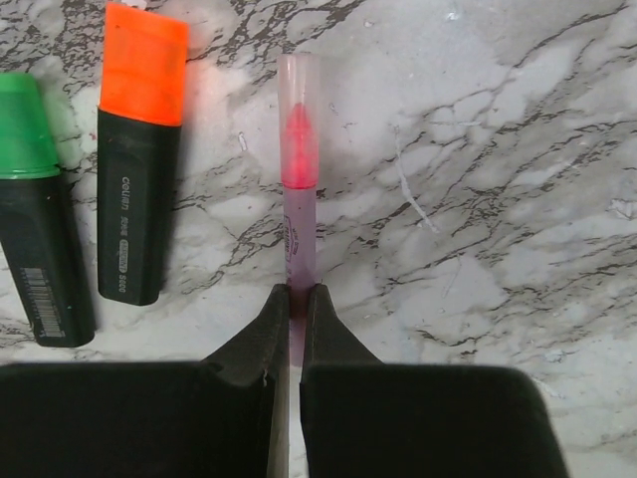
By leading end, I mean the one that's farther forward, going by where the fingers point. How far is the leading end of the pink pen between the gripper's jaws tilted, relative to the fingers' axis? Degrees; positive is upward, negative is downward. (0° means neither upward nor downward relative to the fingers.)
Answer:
62
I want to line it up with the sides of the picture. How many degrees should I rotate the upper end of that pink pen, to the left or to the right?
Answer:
0°.
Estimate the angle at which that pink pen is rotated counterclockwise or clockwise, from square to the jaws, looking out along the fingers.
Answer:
1° CW.
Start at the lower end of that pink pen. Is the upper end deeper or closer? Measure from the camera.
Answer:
Closer.
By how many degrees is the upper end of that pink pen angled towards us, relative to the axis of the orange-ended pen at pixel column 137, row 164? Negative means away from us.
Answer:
-2
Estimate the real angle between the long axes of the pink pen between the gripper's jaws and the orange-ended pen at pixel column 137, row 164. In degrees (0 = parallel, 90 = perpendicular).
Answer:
14°.
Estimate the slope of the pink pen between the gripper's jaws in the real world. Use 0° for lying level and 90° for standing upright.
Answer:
2°.
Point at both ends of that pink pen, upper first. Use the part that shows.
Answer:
column 299, row 54 and column 301, row 317
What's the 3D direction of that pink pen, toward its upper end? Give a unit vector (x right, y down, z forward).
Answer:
x=0.01, y=-0.93, z=-0.36
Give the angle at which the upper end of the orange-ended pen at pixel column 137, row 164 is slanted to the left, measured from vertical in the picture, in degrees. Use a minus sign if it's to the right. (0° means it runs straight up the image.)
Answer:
-5
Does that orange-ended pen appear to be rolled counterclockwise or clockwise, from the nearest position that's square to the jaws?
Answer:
CW.
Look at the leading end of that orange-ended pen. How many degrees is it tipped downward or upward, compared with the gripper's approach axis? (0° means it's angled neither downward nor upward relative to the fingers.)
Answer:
63° up.
